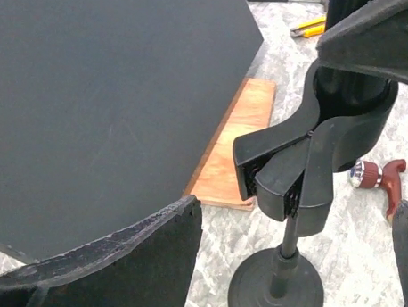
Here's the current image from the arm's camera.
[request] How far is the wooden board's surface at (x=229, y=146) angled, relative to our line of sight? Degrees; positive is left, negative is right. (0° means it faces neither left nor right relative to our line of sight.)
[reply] 1
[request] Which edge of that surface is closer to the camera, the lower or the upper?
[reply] Lower.
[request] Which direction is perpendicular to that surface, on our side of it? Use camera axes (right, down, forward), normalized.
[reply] (-0.06, -0.55, -0.84)
